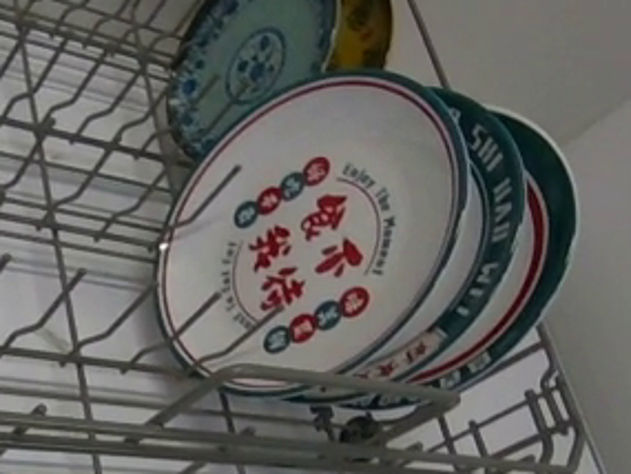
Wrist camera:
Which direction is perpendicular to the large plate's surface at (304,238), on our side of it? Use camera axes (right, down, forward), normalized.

x=-0.31, y=-0.34, z=-0.89

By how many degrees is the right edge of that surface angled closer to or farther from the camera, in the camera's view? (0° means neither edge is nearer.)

Closer by 20 degrees

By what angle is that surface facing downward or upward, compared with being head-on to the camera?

Up by 21 degrees

